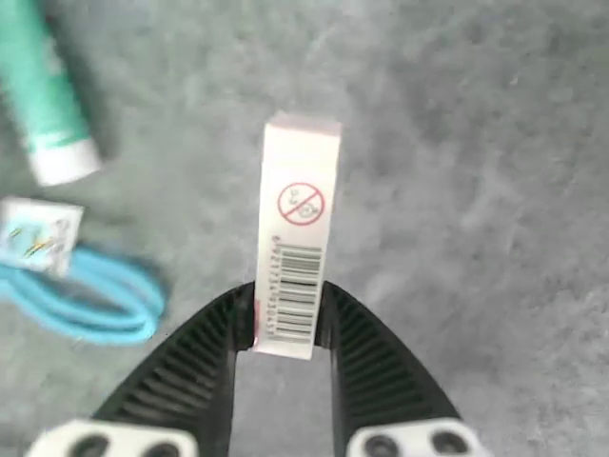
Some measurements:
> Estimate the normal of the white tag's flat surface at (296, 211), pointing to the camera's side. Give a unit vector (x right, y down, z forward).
[-0.02, 0.51, -0.86]
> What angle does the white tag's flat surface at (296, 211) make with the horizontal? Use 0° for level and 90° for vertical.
6 degrees.
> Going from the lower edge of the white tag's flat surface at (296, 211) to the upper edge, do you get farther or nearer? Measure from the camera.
Nearer.
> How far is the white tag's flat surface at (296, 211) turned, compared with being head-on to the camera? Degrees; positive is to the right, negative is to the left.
-3
